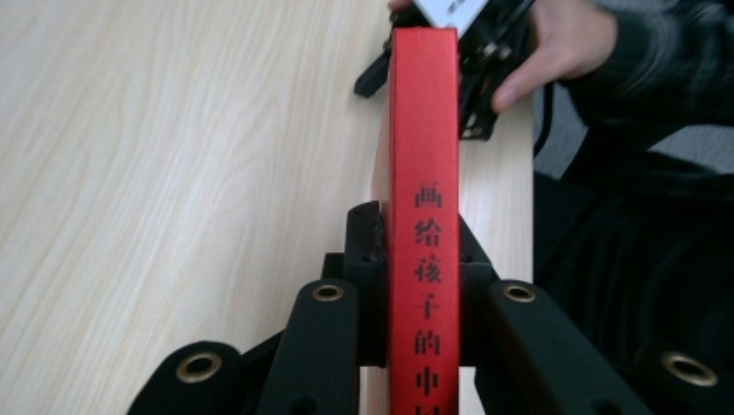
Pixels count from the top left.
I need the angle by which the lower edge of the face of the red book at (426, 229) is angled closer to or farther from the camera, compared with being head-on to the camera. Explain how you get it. Normal (right, down, forward): [0.02, -0.10, -1.00]
Result: Closer by 2 deg
